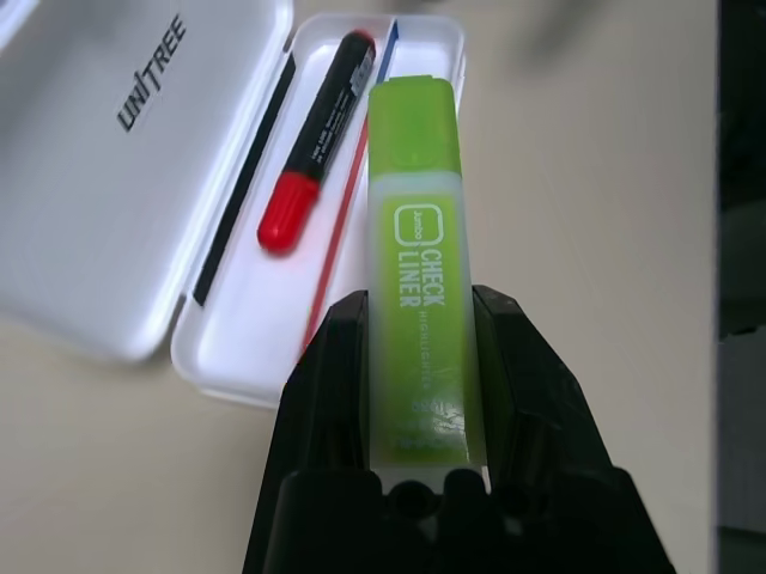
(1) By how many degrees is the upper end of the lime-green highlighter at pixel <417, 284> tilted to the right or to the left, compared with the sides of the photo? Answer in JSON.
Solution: {"direction": "left", "degrees": 2}
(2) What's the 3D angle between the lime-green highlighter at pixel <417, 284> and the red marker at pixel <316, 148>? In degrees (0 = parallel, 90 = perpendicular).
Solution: 17°
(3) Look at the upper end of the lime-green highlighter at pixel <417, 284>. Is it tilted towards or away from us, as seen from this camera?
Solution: away
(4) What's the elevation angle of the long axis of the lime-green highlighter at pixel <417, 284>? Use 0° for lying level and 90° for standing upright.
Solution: 5°
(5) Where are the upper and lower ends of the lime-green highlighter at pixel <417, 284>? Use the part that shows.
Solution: <408, 77> and <426, 491>
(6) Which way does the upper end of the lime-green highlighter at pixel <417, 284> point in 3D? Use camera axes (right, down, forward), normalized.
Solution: [-0.01, -0.93, 0.36]
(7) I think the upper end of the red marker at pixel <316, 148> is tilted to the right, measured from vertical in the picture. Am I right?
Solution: yes
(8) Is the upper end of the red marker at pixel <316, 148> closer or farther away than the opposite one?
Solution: farther away
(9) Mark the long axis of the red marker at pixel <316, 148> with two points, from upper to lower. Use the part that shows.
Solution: <366, 33> and <271, 252>
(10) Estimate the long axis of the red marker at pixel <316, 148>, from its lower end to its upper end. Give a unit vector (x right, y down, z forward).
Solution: [0.28, -0.89, 0.37]
